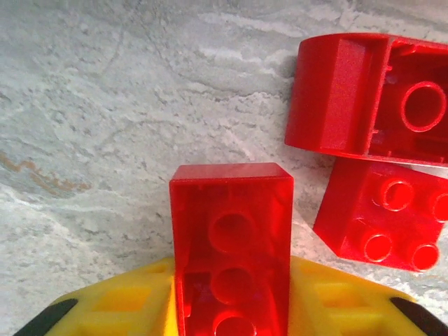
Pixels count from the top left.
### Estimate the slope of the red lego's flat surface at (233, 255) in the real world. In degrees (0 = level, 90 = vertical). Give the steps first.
Normal (right, down, forward): (0.02, 0.15, -0.99)
Up: (0.09, 0.21, -0.97)
Result: 5 degrees

